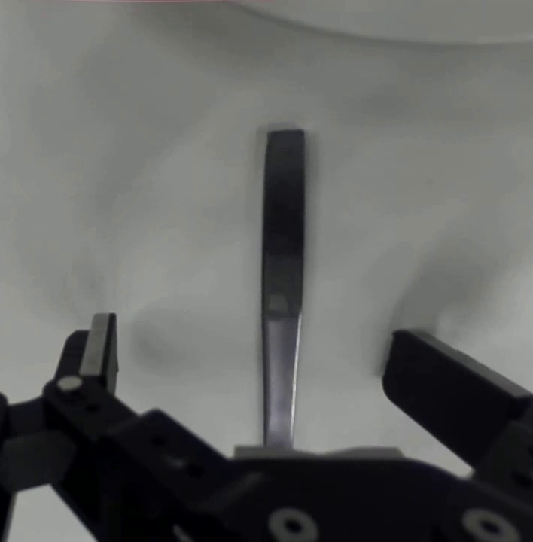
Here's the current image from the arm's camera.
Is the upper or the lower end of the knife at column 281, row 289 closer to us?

the upper end

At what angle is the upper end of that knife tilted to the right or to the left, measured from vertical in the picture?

to the right by 2 degrees

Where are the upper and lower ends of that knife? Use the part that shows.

column 286, row 129 and column 277, row 452

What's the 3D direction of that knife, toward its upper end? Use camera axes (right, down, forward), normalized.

x=0.02, y=-0.94, z=-0.35

